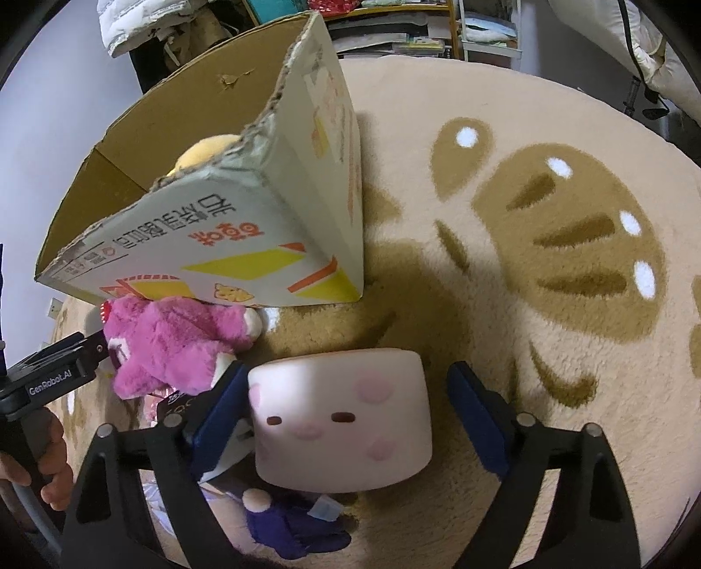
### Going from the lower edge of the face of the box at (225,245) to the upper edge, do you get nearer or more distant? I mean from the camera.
Nearer

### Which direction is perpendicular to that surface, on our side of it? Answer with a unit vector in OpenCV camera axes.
x=0.03, y=0.94, z=-0.34

